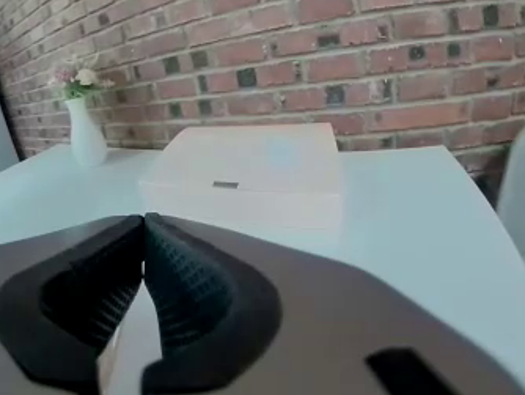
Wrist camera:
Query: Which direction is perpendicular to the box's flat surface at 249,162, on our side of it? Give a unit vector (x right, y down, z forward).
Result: (-0.04, -0.78, -0.62)
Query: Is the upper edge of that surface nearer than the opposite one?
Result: no
